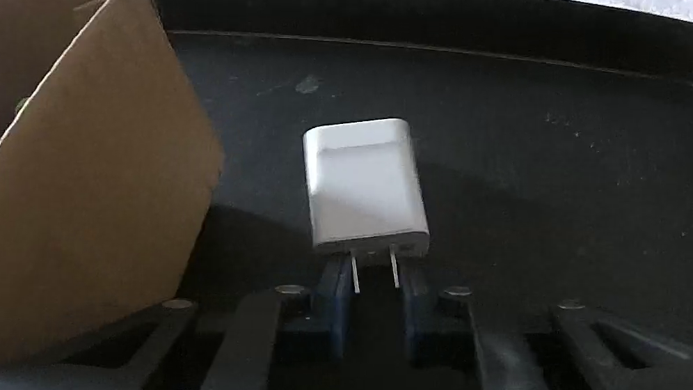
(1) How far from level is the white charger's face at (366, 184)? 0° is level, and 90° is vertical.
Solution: 6 degrees.
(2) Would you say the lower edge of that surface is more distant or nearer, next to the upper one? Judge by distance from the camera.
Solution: Nearer.
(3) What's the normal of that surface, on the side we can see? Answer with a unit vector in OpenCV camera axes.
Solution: [-0.14, -0.53, -0.84]
